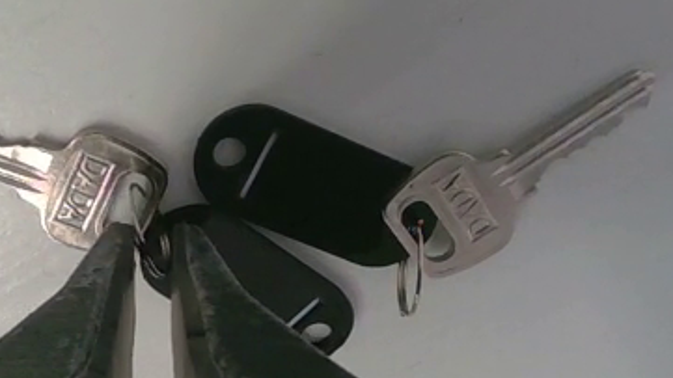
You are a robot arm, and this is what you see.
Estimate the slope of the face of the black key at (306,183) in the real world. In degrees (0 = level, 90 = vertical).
4 degrees
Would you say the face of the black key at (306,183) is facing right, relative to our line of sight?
yes
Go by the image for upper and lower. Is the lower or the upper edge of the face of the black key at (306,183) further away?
lower
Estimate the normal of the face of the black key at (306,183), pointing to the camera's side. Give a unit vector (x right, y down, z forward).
x=0.21, y=0.42, z=-0.88
